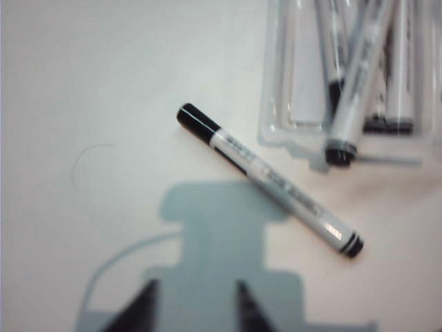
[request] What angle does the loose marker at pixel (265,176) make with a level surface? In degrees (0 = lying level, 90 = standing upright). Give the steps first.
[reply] Ends: right (359,252); left (180,107)
Axis, left to right (right, down, forward): x=0.74, y=0.62, z=-0.25
Up: x=-0.19, y=-0.17, z=-0.97
Result: 0 degrees
